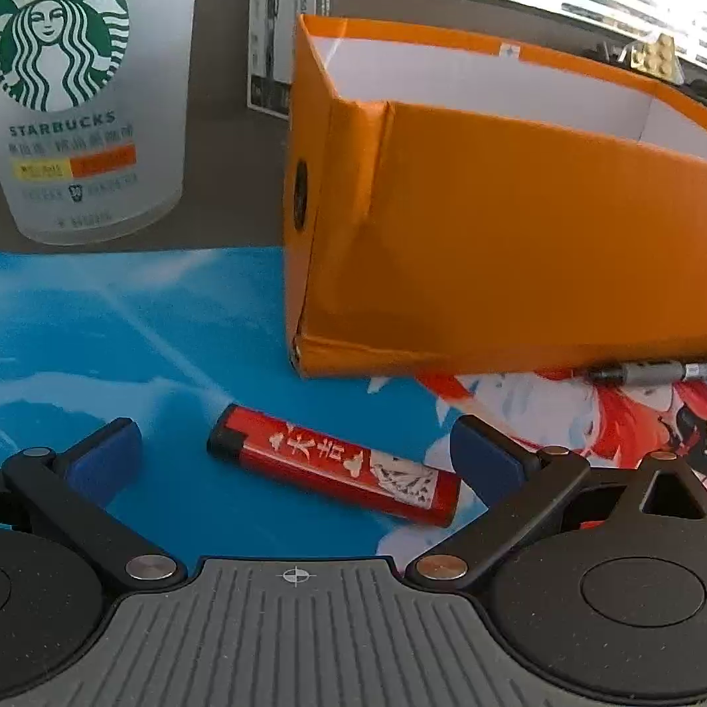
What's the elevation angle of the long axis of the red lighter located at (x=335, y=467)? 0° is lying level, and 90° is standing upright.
1 degree

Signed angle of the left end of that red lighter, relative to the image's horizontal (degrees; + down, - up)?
-19

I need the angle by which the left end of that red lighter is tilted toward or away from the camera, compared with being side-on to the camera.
away from the camera by 3 degrees

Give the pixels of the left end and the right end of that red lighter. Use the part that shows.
(x=214, y=423) and (x=457, y=505)

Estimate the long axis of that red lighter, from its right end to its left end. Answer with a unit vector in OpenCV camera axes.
x=-0.95, y=-0.30, z=0.09

